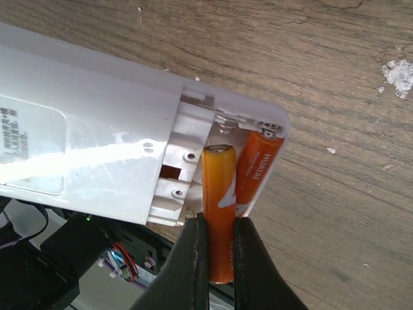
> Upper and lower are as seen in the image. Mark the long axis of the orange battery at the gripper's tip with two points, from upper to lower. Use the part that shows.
column 217, row 145 and column 222, row 283
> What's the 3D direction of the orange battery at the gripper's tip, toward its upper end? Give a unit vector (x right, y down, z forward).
x=-0.04, y=-0.96, z=-0.27
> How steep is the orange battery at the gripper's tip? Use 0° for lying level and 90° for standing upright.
19°.
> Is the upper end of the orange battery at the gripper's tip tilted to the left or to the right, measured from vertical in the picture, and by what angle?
2° left.
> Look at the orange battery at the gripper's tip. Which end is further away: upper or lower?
Lower.
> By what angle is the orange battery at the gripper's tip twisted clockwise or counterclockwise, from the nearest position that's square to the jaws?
1° CCW.
